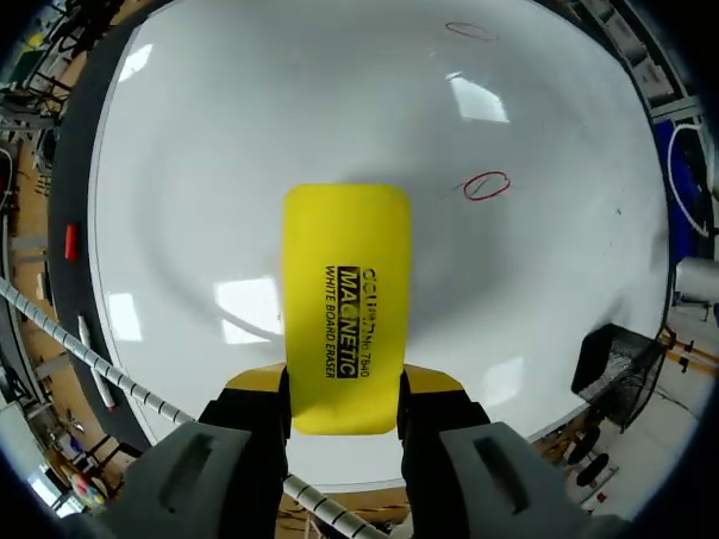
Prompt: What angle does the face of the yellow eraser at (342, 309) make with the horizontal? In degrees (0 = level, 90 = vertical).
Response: 3 deg

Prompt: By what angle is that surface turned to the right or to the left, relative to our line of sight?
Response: Right by 1 deg

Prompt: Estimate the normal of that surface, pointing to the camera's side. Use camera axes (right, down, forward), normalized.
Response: [0.08, 0.05, -1.00]

